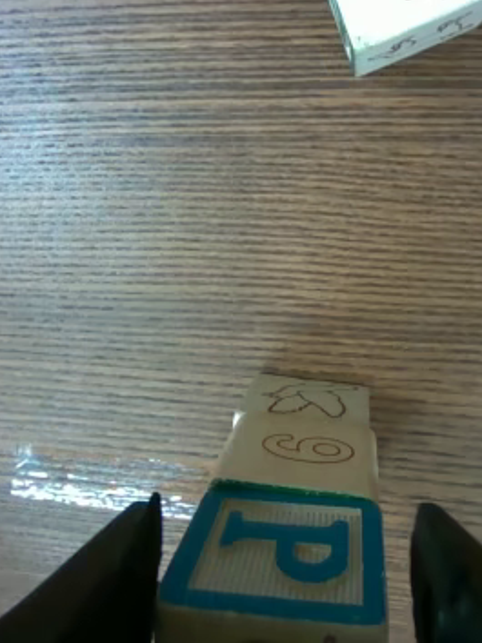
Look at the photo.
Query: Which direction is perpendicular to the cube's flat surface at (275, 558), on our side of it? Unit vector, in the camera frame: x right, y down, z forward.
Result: (0.03, -0.96, -0.28)
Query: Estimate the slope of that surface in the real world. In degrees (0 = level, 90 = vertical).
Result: 87°
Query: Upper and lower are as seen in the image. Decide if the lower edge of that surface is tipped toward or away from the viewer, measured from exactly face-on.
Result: toward the viewer
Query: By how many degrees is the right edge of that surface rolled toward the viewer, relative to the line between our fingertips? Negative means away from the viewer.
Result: -3
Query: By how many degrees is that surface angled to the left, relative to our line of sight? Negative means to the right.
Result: -4
